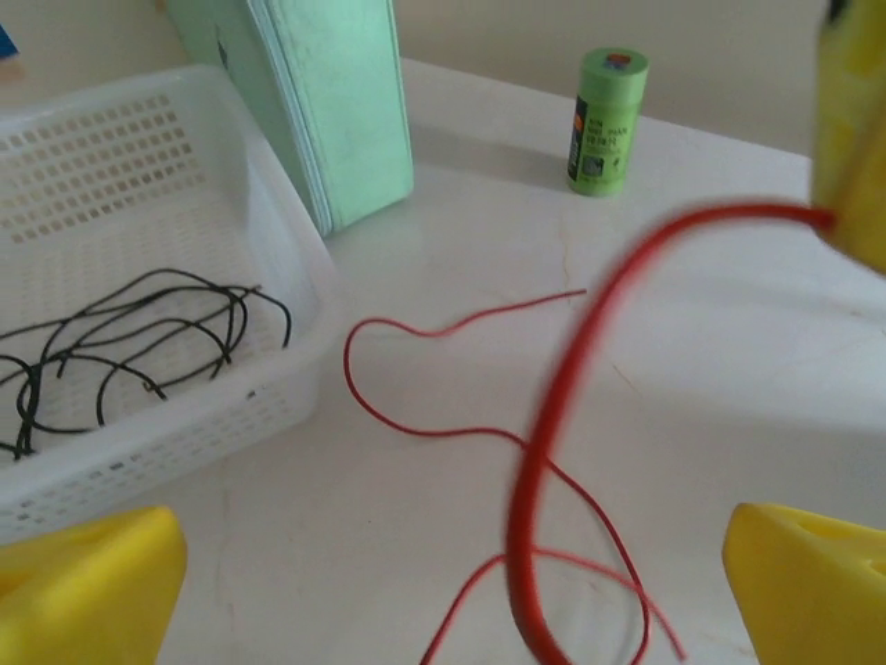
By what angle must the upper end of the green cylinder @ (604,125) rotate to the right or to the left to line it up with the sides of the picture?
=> Turn it 11 deg to the left.
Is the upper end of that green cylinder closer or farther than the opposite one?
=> Closer.
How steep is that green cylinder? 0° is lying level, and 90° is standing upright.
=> 87 deg.
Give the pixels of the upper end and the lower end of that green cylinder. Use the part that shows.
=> (619,48) and (590,195)
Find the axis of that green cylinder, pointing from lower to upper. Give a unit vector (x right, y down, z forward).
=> x=-0.03, y=-0.67, z=-0.75
